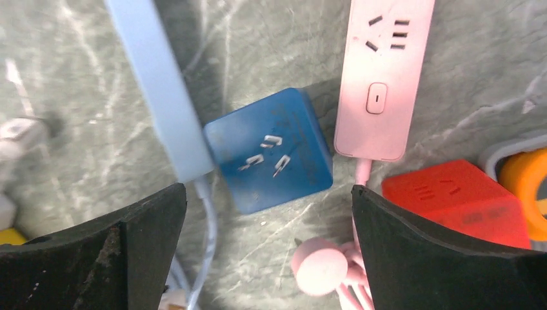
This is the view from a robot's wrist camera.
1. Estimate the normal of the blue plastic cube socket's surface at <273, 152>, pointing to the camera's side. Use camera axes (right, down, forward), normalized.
(-0.20, 0.24, -0.95)
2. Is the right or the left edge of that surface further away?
The left edge
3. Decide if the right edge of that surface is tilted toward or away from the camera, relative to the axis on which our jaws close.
Toward the camera
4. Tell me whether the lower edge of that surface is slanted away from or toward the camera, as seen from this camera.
Away from the camera
